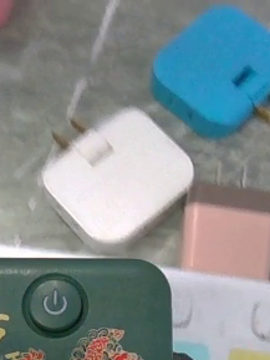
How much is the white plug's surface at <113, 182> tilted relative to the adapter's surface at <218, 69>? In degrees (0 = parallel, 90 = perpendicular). 2°.
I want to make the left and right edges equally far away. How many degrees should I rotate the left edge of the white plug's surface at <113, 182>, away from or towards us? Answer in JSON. {"turn": "away", "degrees": 2}
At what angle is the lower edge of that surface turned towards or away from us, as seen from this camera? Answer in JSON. {"direction": "towards", "degrees": 29}
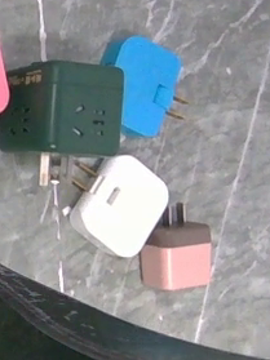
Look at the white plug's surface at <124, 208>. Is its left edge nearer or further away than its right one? Nearer.
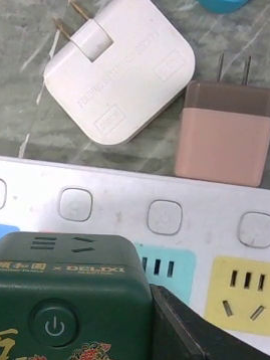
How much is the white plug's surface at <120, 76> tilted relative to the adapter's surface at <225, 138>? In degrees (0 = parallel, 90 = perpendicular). 2°.
